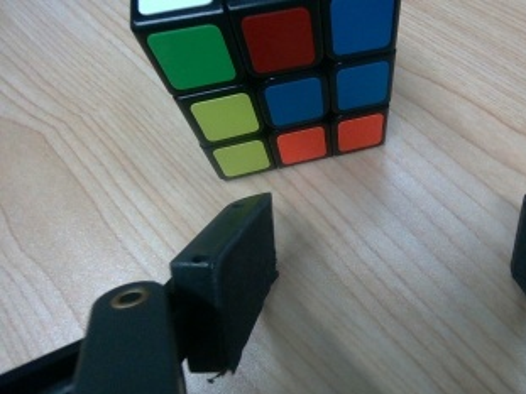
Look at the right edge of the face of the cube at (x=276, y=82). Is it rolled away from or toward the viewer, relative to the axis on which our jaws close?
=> Away
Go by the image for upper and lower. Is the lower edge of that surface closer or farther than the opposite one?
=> Farther
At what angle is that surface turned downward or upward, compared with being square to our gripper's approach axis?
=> 41 degrees down
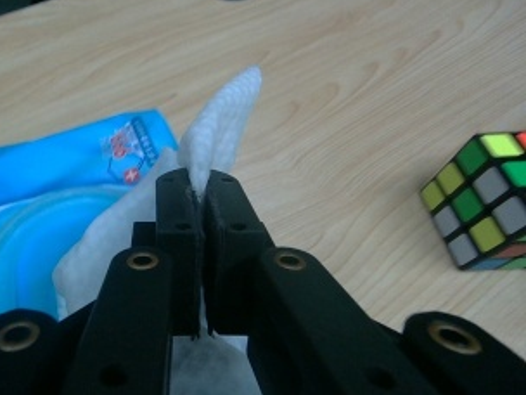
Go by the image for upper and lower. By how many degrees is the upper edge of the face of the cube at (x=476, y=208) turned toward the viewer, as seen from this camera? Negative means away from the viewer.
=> 5
